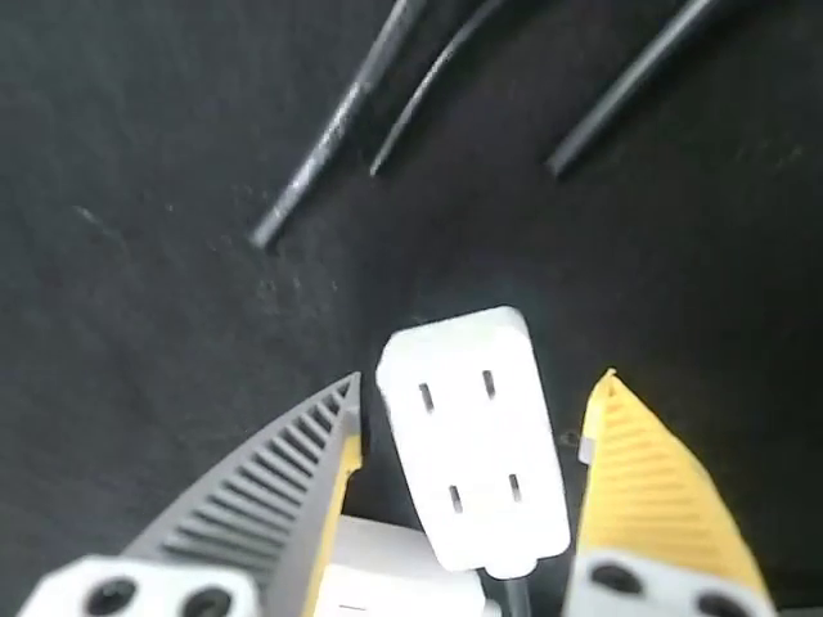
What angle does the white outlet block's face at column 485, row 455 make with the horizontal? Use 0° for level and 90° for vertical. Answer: 4°
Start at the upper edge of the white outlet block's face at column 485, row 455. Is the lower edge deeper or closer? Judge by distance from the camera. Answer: deeper
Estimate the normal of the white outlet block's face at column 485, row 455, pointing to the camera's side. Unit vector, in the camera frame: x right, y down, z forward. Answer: x=-0.08, y=0.26, z=-0.96
